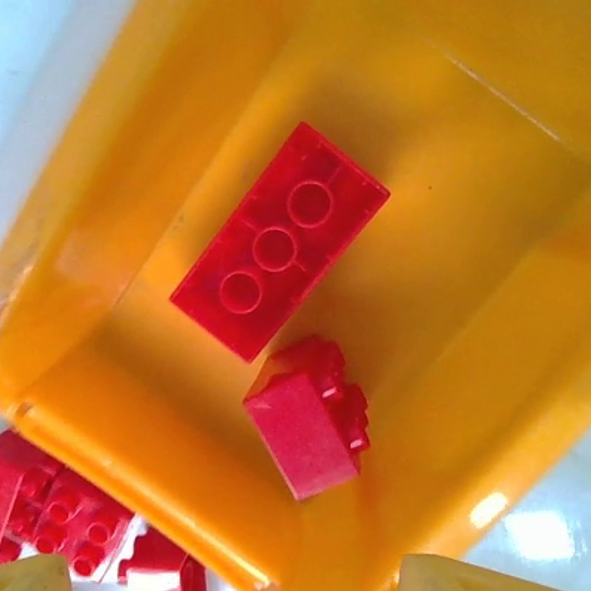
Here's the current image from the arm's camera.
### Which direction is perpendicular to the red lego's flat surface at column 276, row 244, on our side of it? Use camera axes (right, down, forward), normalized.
x=-0.07, y=0.16, z=-0.98

